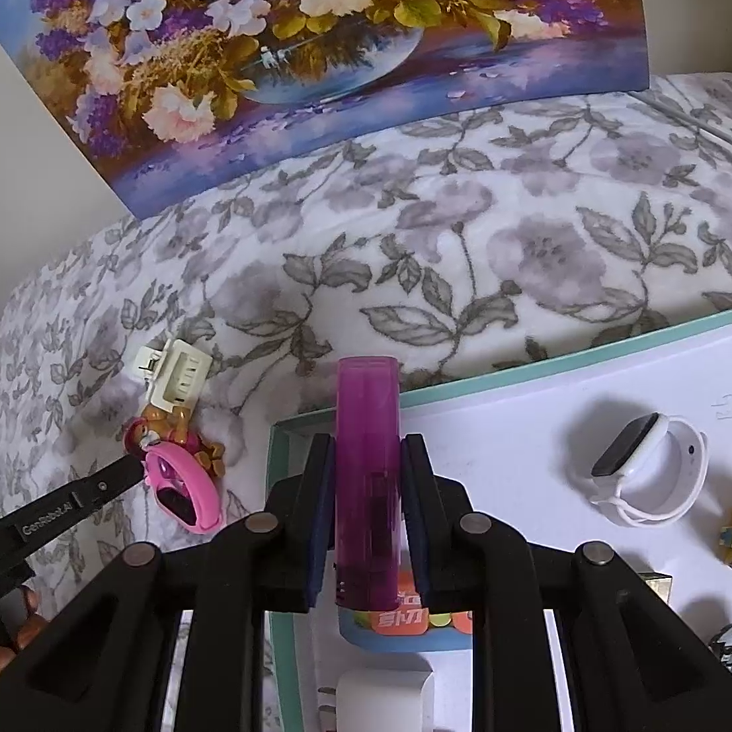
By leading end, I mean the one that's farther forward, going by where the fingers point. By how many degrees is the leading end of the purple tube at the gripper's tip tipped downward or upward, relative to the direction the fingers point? 63 deg up
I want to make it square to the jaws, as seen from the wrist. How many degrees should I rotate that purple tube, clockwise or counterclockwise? turn it 1 deg CCW
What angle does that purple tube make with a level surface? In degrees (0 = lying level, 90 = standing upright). 13 deg
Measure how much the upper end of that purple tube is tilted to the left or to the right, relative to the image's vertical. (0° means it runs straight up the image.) 1 deg right
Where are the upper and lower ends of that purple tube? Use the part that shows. (370, 356) and (364, 610)
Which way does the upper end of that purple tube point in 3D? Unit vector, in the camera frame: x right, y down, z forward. x=0.02, y=-0.99, z=0.15
